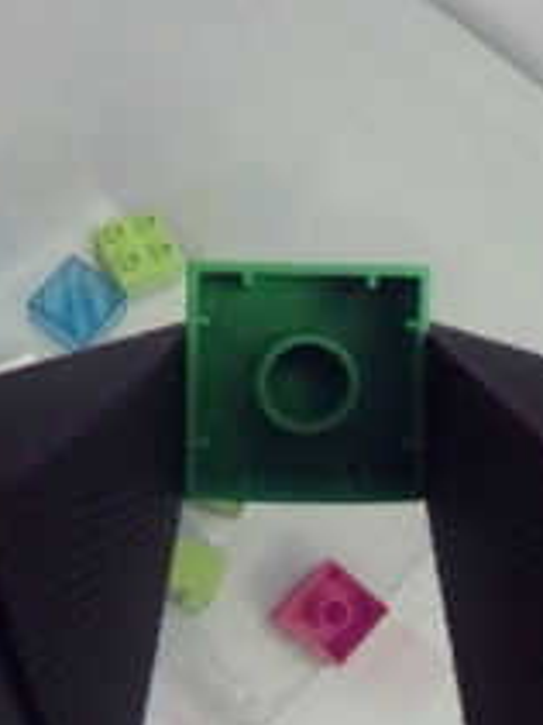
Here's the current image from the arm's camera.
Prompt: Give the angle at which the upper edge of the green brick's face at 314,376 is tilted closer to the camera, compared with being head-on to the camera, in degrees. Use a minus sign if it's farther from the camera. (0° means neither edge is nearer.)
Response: 7

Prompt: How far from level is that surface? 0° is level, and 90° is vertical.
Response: 33 deg

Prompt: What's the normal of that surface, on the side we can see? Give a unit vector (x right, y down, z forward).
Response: x=-0.04, y=0.11, z=-0.99

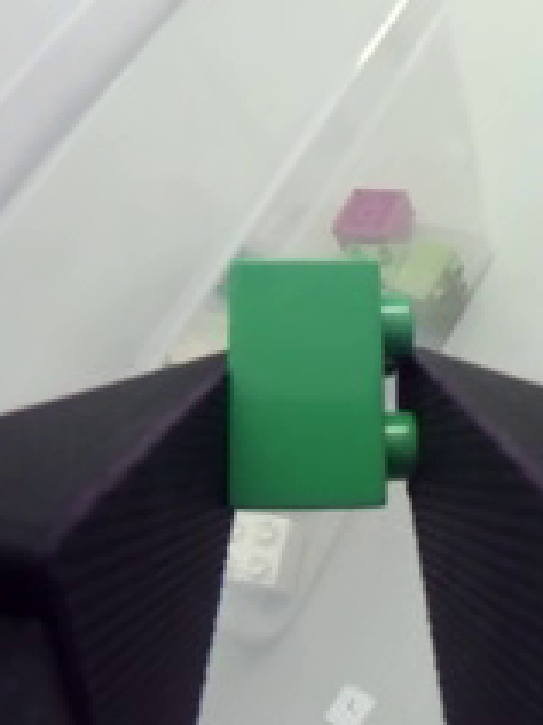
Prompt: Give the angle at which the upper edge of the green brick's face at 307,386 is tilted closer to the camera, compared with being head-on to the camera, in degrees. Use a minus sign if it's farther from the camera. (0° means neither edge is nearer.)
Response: -3

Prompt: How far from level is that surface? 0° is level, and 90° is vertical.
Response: 34 deg

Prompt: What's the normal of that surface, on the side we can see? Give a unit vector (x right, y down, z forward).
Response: x=-0.06, y=-0.09, z=-0.99

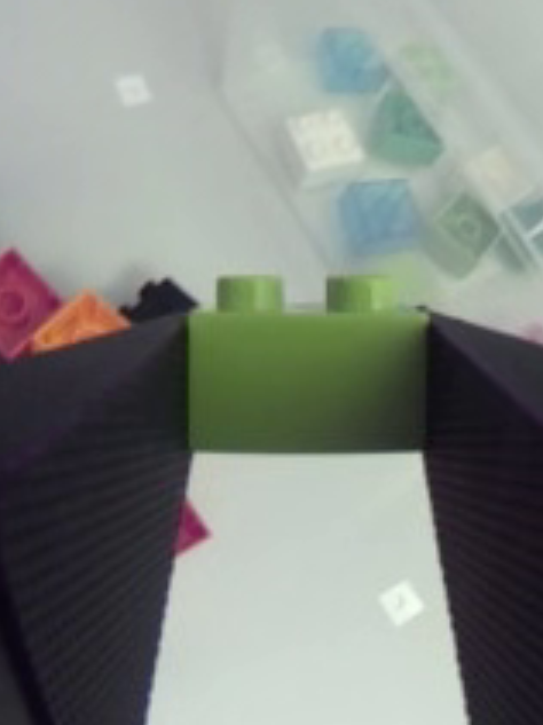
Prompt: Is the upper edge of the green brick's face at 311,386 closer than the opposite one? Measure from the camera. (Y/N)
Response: Y

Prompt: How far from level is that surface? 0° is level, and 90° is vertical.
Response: 40 deg

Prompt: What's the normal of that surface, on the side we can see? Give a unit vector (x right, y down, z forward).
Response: x=-0.05, y=0.29, z=-0.95

